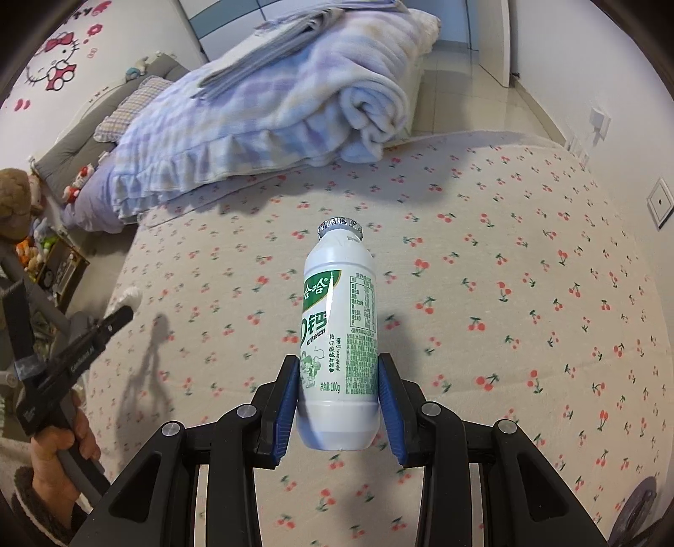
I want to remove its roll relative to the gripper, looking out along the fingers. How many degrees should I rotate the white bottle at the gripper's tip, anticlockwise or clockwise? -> 0 degrees
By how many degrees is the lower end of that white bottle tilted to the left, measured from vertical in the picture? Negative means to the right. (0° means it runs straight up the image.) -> 0
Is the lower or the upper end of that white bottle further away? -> Upper
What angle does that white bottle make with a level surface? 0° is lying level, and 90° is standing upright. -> 4 degrees
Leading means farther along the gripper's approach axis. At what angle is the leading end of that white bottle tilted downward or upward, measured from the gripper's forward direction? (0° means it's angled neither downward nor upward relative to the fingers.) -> 52 degrees up
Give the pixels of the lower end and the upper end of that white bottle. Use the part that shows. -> x=337, y=450 and x=338, y=217
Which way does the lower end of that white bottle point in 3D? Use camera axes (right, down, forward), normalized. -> [-0.01, 0.88, -0.47]
